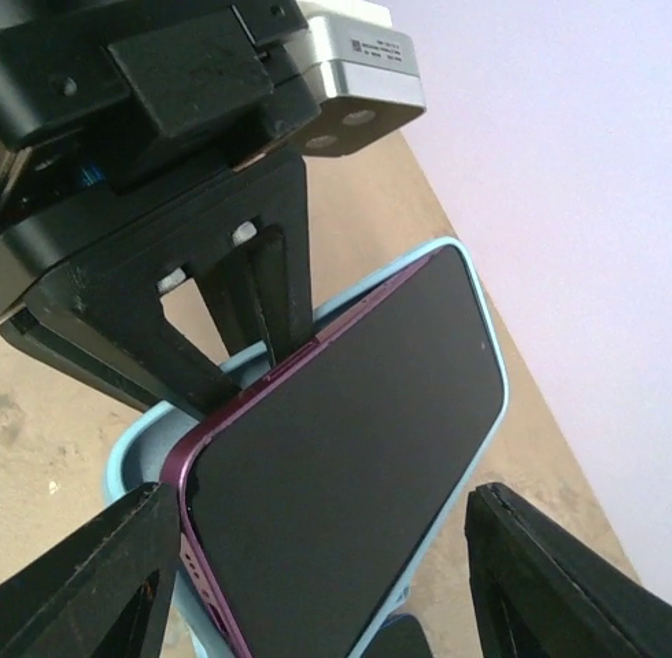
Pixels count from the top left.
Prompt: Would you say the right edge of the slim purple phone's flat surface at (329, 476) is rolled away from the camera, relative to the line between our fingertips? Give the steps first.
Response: Normal (right, down, forward): (0.78, -0.11, -0.62)
Line between the fingertips: (1.00, 0.00, 0.02)
Result: Yes.

